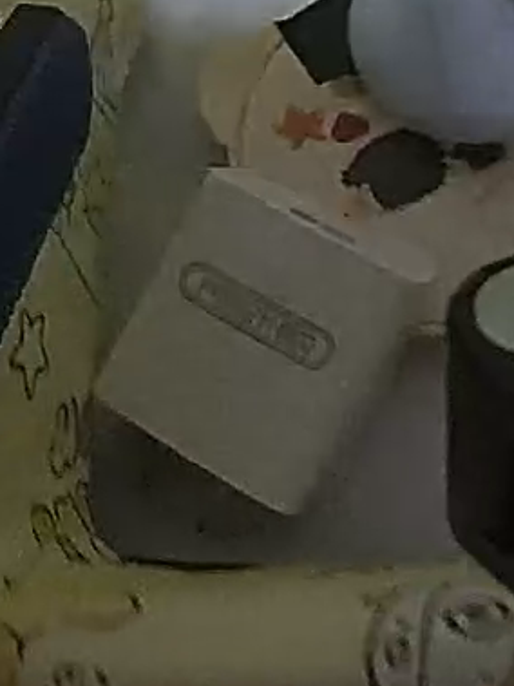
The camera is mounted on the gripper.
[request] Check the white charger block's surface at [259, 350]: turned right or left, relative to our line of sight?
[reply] left
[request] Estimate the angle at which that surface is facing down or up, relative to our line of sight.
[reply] 5 degrees down
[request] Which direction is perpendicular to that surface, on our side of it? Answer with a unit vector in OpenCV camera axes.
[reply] (-0.23, 0.07, -0.97)
